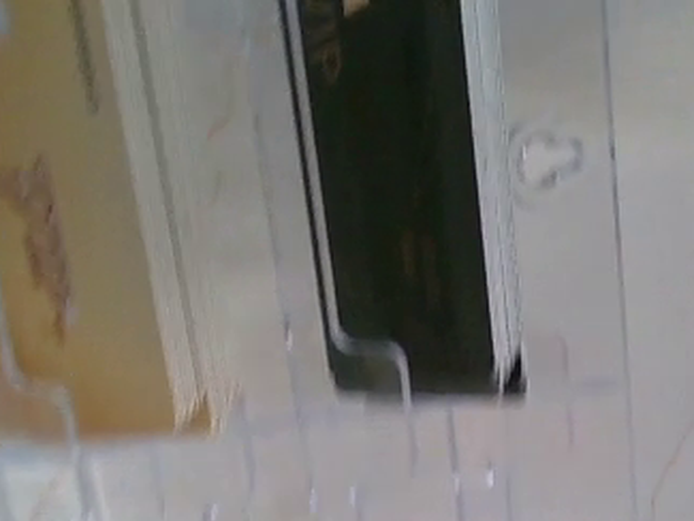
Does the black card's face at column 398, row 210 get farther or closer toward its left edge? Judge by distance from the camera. Farther
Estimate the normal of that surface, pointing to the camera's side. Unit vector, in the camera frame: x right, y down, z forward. x=-0.60, y=0.01, z=-0.80
